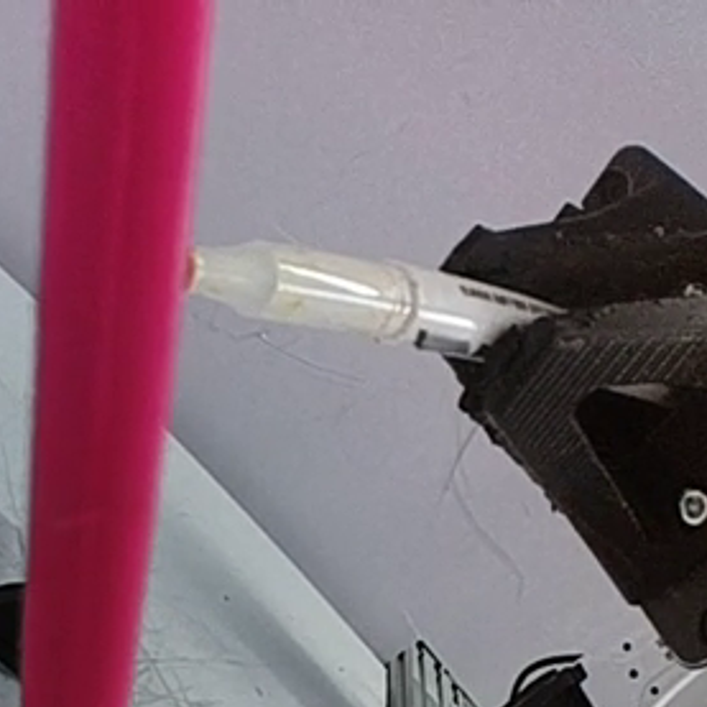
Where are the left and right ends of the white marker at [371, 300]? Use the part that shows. [189, 276] and [551, 334]
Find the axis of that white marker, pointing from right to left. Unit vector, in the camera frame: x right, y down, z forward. (-0.74, -0.07, -0.67)
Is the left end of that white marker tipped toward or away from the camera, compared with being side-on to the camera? Toward the camera.
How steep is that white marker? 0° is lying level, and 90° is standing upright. 25 degrees.
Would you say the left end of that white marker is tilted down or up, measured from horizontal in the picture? Up.
